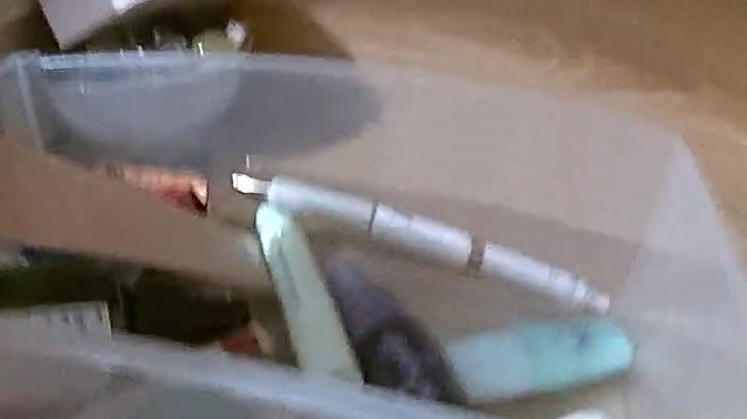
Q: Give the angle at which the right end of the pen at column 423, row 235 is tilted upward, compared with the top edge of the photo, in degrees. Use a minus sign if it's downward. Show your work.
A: Ends: right column 609, row 306; left column 231, row 180
Result: -19
